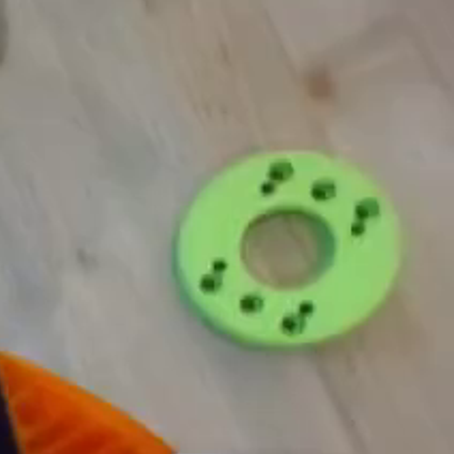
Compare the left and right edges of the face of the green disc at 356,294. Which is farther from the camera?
right
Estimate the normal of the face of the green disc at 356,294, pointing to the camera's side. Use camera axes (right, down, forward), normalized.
(0.17, -0.21, -0.96)
